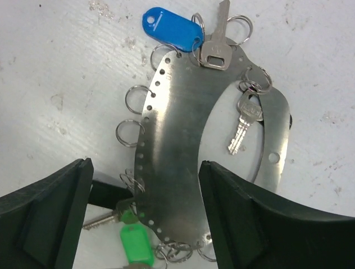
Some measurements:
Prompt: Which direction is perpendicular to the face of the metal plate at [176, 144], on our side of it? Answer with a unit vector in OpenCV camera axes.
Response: x=0.13, y=0.08, z=-0.99

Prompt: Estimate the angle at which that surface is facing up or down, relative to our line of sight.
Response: down by 7°

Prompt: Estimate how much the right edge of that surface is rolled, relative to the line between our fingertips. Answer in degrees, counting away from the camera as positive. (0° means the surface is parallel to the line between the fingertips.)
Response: 1

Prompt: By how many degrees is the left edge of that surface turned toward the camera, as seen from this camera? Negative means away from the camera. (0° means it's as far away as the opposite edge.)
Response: 7

